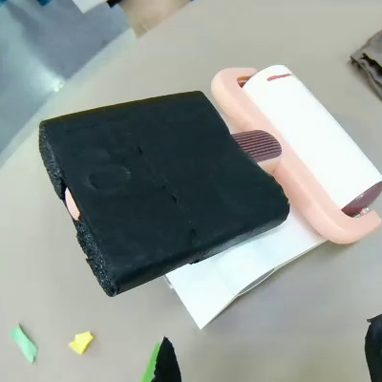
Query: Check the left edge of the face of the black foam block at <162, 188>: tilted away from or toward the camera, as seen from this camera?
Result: Toward.
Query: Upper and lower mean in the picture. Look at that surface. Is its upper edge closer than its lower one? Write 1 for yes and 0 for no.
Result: 0
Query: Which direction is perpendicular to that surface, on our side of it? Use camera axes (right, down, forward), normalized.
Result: x=0.30, y=-0.57, z=-0.76
